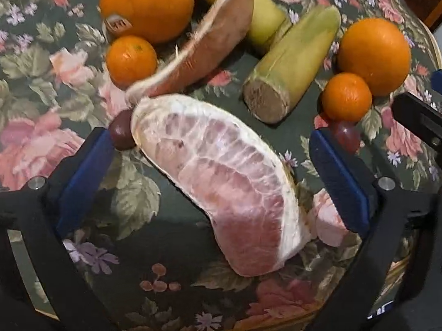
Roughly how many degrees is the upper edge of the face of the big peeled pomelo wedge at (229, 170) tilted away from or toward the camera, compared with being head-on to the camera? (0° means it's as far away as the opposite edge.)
8° away
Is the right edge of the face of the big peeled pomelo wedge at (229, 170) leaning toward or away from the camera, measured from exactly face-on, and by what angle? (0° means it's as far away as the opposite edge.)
5° away
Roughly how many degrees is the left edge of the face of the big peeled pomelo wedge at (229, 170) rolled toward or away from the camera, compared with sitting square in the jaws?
0°
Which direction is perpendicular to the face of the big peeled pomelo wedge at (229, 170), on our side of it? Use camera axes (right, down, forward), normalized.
(0.05, -0.16, -0.99)
